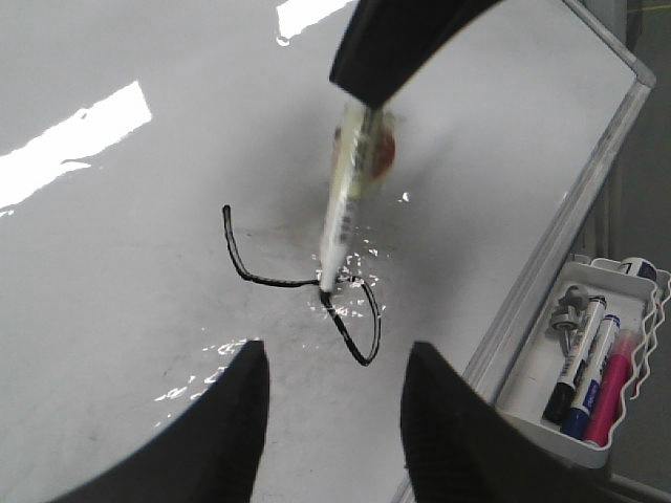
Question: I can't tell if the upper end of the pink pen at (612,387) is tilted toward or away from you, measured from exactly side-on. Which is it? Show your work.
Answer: Ends: upper (629,330); lower (593,445)
Axis, lower to upper (right, down, forward): (0.56, -0.55, 0.61)
Result: Away

